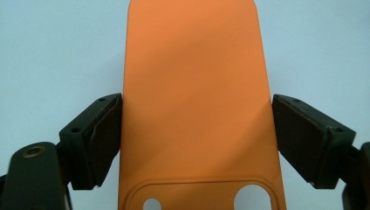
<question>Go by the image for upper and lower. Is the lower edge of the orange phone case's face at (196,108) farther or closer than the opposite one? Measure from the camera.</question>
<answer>Closer.</answer>
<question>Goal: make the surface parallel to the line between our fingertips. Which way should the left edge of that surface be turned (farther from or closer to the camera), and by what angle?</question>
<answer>Turn it farther from the camera by 1°.</answer>
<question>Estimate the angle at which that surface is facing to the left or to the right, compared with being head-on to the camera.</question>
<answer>To the right by 4°.</answer>
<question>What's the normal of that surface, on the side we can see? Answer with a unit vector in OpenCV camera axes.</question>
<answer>(0.01, -0.25, -0.97)</answer>
